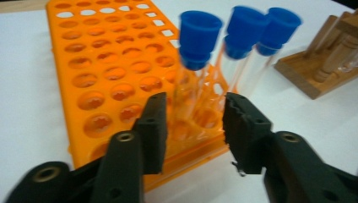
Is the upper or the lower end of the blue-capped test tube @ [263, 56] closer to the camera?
The upper end
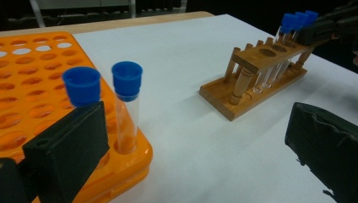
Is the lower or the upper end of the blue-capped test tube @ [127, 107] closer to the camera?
The upper end
